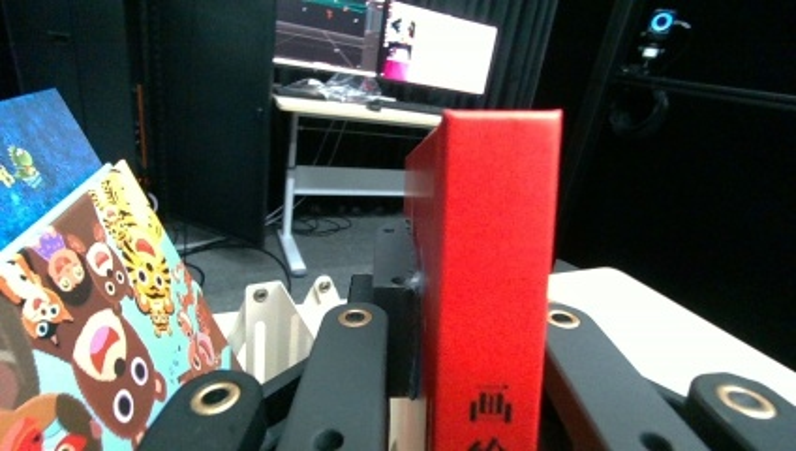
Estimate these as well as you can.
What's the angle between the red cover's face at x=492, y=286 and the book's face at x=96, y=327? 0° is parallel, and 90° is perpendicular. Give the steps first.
Normal (right, down, forward): [-0.01, 0.14, -0.99]
Other normal: [0.94, -0.32, 0.12]
Result: 80 degrees
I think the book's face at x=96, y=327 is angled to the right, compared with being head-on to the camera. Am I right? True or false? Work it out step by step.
Normal (right, down, forward): [0.94, -0.32, 0.12]
Result: True
